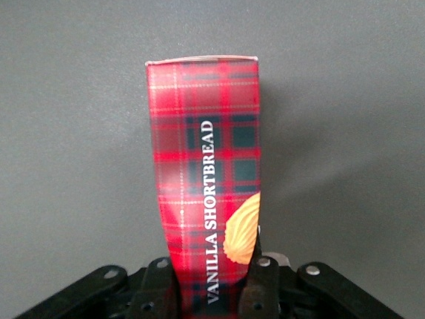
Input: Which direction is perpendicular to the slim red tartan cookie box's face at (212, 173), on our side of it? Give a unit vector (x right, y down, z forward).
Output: [-0.07, 0.20, -0.98]
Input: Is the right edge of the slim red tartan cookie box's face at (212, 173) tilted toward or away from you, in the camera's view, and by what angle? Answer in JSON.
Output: {"direction": "toward", "degrees": 4}
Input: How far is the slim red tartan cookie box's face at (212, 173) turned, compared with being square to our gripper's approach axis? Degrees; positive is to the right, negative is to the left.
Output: 1
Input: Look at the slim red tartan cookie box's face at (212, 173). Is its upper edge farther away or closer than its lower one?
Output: Closer.
